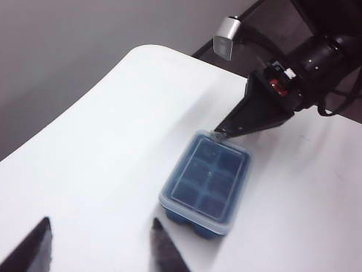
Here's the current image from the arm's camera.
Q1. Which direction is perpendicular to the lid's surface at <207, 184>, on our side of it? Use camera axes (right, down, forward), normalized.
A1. x=0.18, y=-0.70, z=-0.69

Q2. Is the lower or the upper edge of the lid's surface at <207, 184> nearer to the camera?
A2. lower

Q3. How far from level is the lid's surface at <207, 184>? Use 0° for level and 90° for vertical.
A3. 1°

